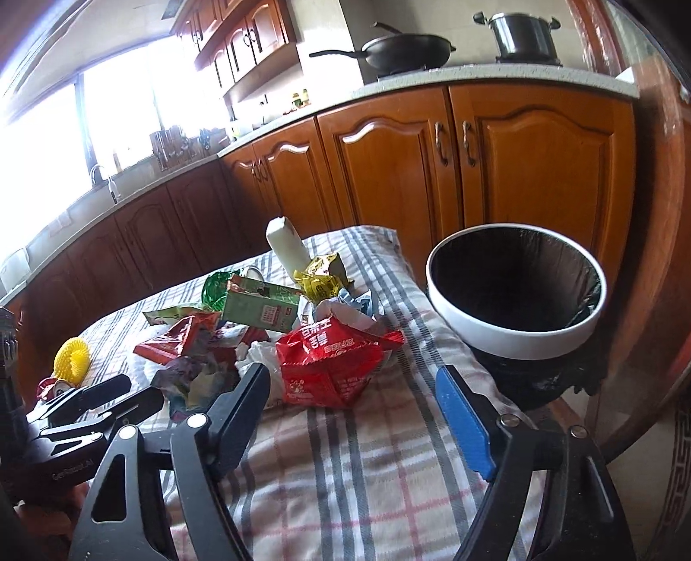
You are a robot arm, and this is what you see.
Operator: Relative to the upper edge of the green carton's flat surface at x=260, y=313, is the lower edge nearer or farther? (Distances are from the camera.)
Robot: farther
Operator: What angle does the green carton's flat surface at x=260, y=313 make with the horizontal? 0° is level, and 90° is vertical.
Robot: 84°
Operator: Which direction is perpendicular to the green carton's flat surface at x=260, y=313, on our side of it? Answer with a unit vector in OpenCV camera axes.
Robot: [0.32, 0.34, -0.89]
